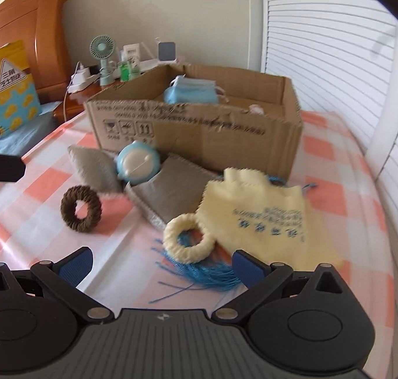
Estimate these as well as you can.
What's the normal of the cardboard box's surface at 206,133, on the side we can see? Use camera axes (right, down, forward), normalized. (-0.31, 0.65, -0.69)
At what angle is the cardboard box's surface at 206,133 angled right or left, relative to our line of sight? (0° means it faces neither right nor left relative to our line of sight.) 18° left.
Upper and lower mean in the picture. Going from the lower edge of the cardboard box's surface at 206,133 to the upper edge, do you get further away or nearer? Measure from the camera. Nearer.
